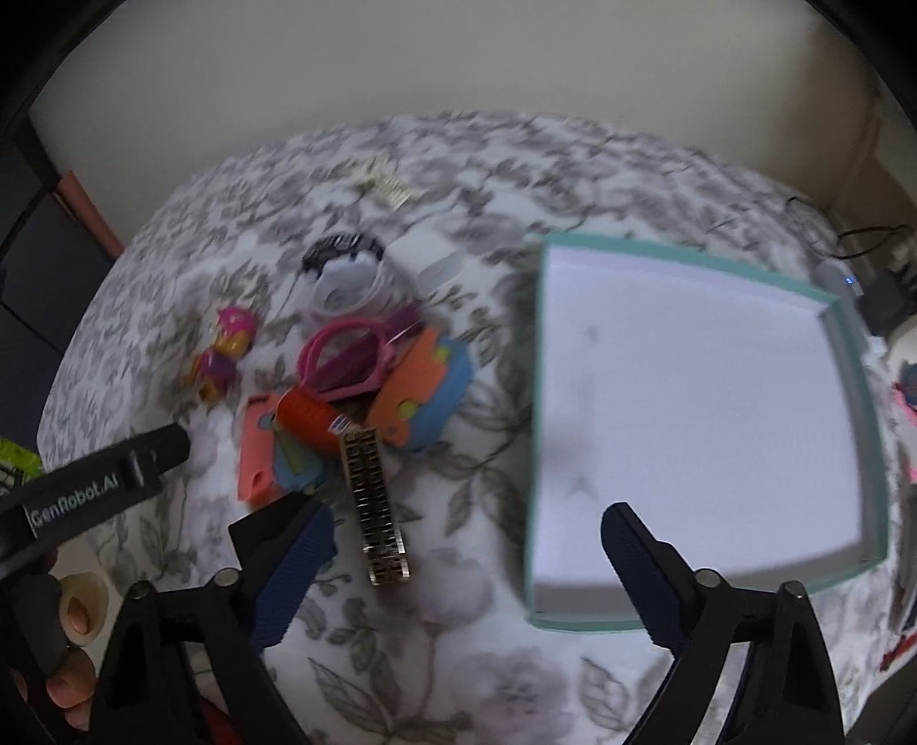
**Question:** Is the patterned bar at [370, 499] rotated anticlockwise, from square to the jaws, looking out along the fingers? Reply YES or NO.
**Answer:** YES

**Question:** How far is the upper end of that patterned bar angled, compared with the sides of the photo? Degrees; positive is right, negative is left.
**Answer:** -14

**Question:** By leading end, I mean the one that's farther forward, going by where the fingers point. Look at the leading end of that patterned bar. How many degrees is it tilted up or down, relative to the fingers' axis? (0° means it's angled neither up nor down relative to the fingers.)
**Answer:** Up by 68 degrees.

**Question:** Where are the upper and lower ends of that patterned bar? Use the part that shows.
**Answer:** [351, 412] and [395, 584]

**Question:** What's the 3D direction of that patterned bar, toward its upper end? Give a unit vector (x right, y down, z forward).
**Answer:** x=-0.24, y=-0.95, z=0.21

